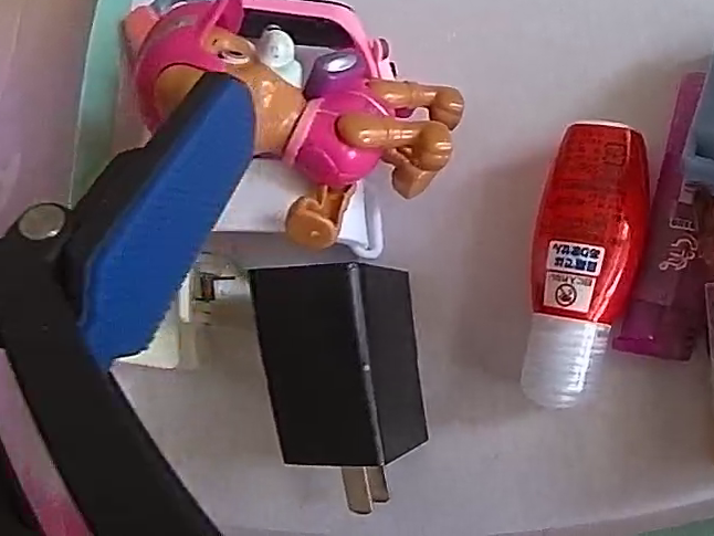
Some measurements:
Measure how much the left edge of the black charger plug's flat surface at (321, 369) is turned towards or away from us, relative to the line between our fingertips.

Away from us by 7 degrees.

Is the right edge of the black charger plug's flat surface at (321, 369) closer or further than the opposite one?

Closer.

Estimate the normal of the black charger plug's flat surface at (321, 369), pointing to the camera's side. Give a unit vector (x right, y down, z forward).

x=-0.35, y=0.00, z=-0.94

